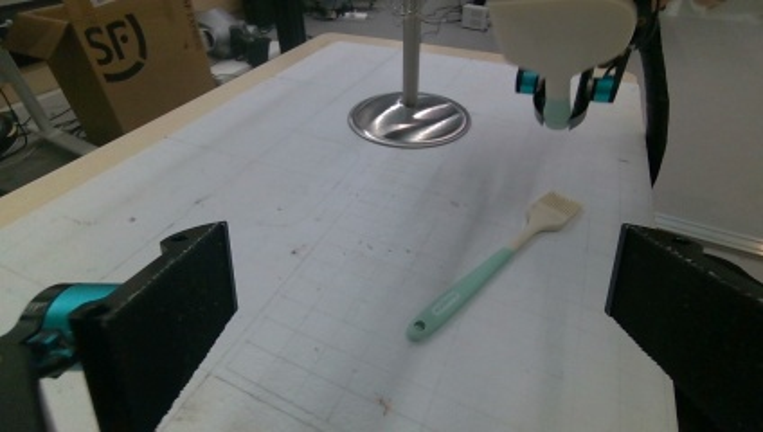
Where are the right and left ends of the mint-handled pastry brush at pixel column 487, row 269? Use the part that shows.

column 569, row 196 and column 409, row 338

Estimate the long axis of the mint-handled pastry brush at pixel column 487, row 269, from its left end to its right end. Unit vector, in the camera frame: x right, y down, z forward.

[0.73, -0.44, 0.53]

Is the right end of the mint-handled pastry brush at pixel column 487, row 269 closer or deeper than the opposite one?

deeper

